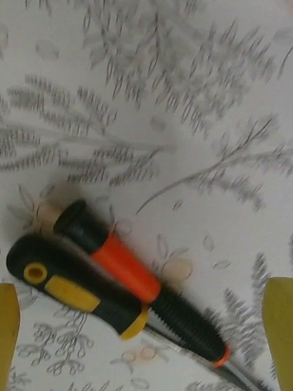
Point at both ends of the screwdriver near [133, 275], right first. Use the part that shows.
[226, 361] and [50, 197]
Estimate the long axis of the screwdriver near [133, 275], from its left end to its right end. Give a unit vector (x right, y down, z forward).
(0.64, 0.67, 0.37)
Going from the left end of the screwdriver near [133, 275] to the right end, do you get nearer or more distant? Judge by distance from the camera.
More distant
